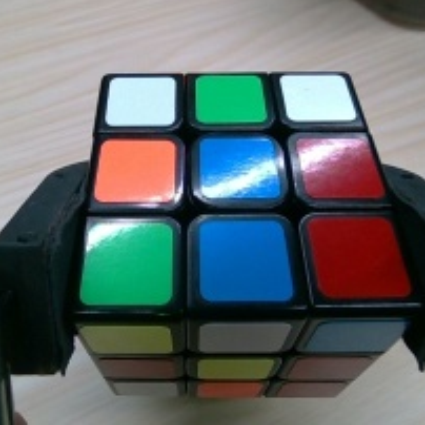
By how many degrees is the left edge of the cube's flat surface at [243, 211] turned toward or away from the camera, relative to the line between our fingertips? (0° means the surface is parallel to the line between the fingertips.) 0°
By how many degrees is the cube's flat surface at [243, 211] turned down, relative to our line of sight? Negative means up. -30
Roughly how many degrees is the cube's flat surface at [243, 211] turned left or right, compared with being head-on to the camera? Right by 6°
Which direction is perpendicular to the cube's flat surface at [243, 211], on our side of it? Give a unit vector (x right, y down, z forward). [0.04, -0.50, -0.87]
